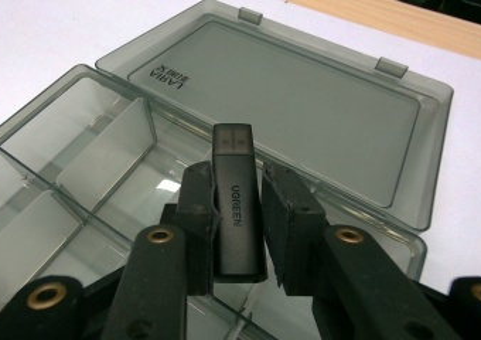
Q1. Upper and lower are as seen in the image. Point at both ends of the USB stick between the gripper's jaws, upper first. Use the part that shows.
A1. <233, 124> and <242, 282>

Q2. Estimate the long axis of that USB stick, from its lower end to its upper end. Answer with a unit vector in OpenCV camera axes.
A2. x=-0.06, y=-0.91, z=0.41

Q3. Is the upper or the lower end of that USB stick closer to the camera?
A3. Lower

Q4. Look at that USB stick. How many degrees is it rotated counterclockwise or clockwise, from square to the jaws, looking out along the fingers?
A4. 2 degrees counterclockwise

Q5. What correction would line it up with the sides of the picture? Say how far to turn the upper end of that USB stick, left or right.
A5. Turn it 3 degrees right

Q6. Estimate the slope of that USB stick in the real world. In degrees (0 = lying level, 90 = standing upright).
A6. 6 degrees

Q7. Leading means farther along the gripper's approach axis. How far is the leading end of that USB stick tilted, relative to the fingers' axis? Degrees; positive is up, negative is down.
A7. 47

